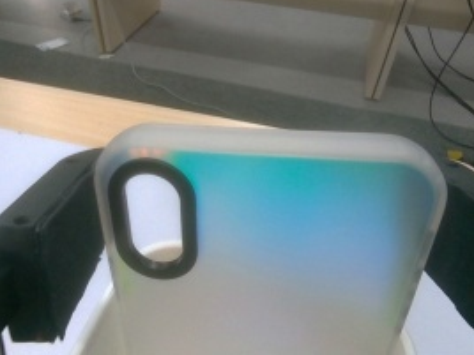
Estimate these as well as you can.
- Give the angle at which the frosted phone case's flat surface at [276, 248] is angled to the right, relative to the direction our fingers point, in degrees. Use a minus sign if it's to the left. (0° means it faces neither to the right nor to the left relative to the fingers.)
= -2
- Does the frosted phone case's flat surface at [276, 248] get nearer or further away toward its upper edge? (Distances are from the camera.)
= Nearer.
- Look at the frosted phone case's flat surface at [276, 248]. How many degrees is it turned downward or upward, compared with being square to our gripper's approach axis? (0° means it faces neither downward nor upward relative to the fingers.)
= 8 degrees down.
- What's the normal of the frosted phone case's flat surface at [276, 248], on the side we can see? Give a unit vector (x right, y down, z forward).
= [0.01, 0.51, -0.86]
